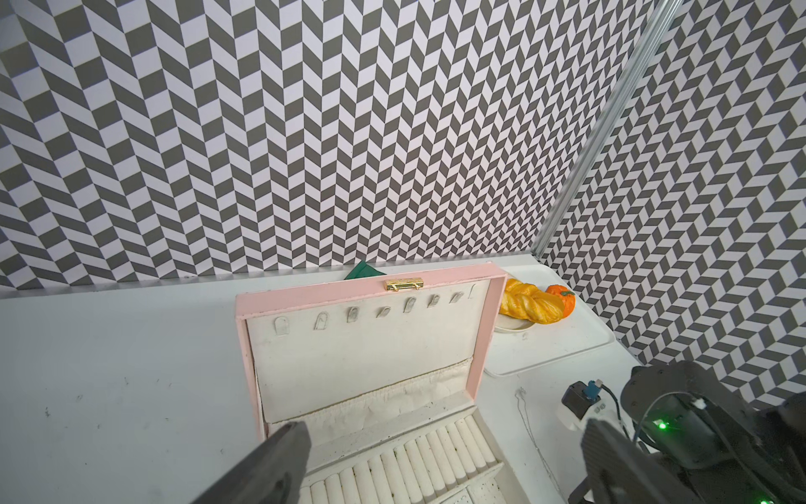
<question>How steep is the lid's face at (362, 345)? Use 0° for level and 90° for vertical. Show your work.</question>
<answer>Normal (right, down, forward): (0.38, 0.47, -0.80)
Up: (0.20, -0.81, -0.56)
Result: 82 degrees</answer>
